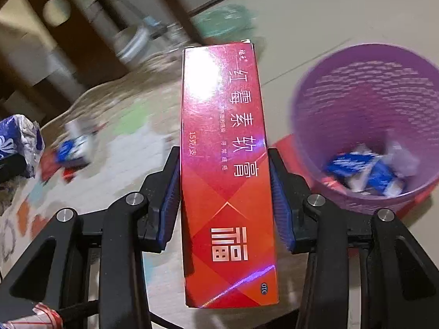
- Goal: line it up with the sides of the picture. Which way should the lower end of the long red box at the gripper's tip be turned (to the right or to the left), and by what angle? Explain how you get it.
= Ends: lower column 231, row 309; upper column 218, row 42
Result: turn it 3 degrees left
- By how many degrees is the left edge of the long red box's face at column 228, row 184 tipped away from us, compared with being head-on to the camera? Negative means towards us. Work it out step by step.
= Normal (right, down, forward): x=-0.08, y=-0.19, z=-0.98
Result: 2
